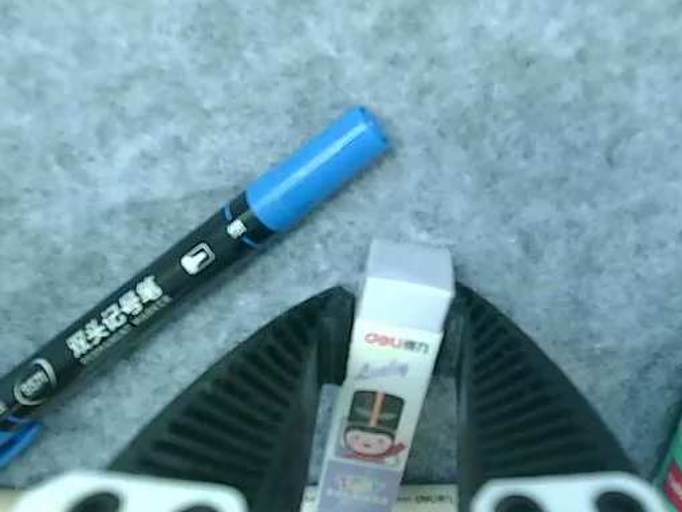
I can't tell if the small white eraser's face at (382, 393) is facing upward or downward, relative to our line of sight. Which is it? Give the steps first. Normal (right, down, forward): [-0.12, 0.52, -0.85]
Result: Downward.
